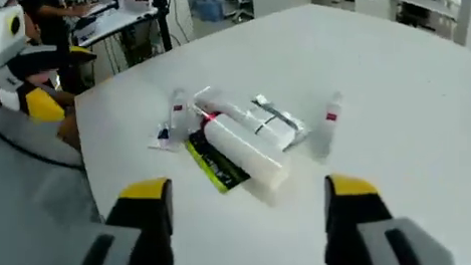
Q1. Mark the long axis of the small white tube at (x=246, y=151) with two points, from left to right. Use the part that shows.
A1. (x=208, y=121) and (x=285, y=179)

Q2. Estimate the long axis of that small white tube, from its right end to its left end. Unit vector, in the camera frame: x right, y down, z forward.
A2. (-0.71, -0.53, 0.48)

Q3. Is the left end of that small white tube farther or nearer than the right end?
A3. Farther

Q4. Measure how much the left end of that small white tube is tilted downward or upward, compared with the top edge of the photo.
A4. Upward by 37 degrees

